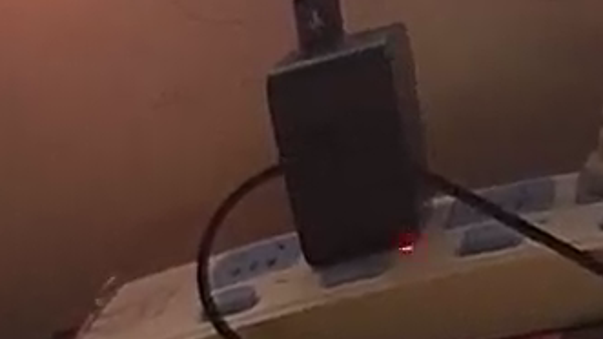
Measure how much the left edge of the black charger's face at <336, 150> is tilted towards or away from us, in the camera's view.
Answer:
0 degrees
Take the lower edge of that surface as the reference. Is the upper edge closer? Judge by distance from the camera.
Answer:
Yep
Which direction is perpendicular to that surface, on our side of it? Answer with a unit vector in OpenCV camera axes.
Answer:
[-0.02, 0.25, -0.97]
